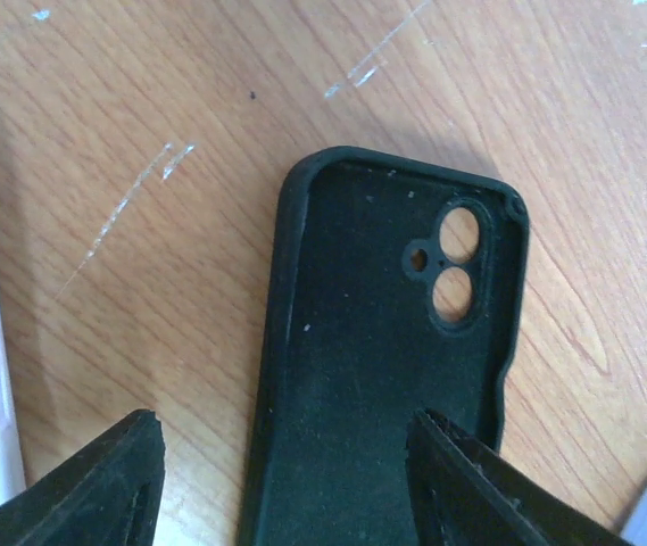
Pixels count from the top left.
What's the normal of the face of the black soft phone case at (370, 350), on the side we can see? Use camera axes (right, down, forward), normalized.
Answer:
(0.45, 0.09, -0.89)
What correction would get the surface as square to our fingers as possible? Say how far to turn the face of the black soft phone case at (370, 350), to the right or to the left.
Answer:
Turn it 23° left
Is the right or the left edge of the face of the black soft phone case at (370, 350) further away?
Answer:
Right
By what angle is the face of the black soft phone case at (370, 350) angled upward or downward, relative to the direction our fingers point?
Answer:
19° up
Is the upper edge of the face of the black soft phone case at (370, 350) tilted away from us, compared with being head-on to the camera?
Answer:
No
